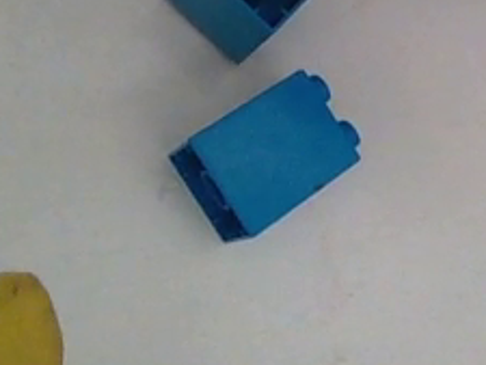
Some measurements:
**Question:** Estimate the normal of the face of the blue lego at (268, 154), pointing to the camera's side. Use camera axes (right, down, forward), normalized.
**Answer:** (0.23, -0.10, -0.97)

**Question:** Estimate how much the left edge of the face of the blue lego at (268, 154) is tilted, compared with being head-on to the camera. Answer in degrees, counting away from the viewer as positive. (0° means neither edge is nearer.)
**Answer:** -15

